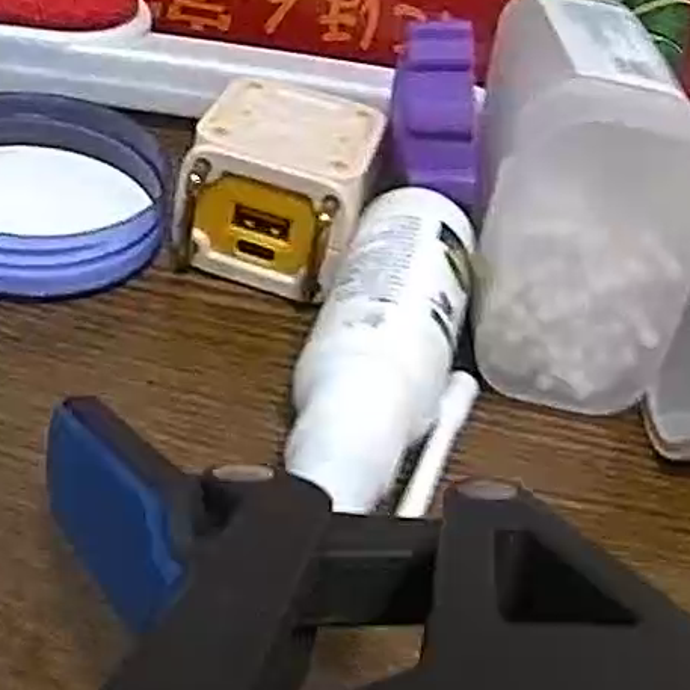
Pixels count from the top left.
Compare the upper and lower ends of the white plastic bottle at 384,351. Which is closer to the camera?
the lower end
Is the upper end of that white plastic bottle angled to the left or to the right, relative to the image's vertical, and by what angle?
to the right by 17°
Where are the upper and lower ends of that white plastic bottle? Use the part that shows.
429,190 and 330,508
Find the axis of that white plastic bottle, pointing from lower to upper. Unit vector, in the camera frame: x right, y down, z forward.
x=0.23, y=-0.65, z=0.72
